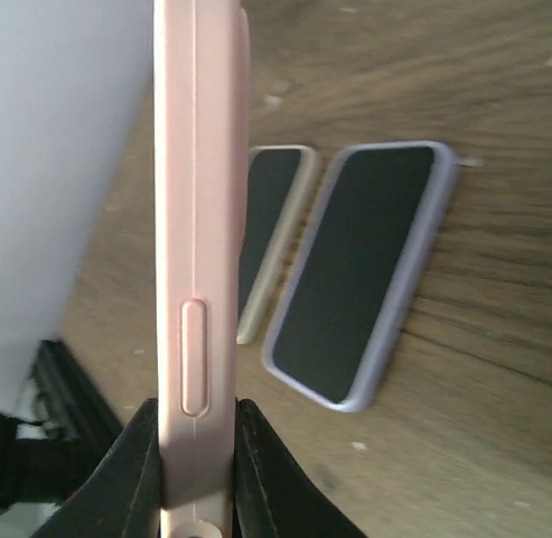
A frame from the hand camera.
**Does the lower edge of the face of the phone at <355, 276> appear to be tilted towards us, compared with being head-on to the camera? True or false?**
True.

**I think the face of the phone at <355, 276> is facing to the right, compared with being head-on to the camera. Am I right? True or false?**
False.

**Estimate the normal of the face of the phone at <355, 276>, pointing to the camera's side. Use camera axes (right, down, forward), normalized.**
(-0.70, -0.29, -0.65)

